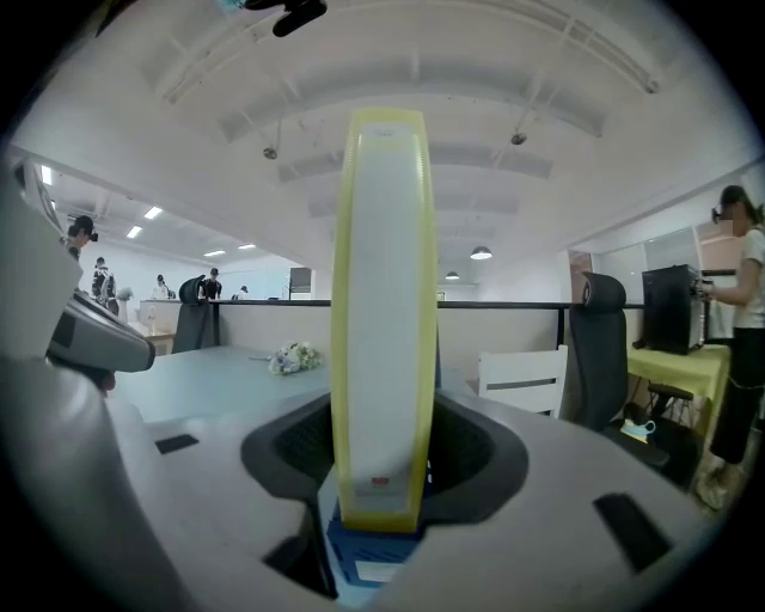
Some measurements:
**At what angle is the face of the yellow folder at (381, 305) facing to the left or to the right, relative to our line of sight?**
right by 1°

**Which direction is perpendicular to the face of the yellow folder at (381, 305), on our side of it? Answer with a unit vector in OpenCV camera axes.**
x=0.02, y=-0.05, z=-1.00

